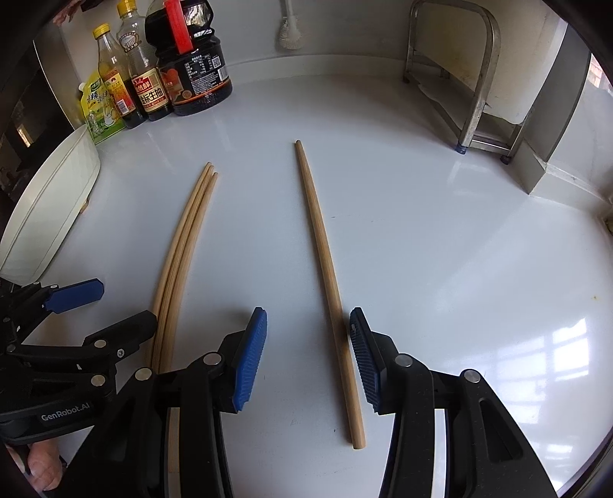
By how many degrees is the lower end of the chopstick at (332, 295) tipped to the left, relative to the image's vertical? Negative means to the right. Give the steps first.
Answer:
Ends: lower (360, 449); upper (298, 140)
Result: -11
